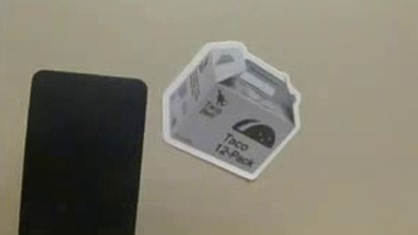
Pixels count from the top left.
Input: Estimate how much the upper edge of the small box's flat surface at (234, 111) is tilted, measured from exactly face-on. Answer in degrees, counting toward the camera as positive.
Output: -1
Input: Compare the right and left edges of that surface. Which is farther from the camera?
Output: Right.
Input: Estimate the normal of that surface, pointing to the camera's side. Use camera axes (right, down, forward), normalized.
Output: x=0.17, y=-0.01, z=-0.98
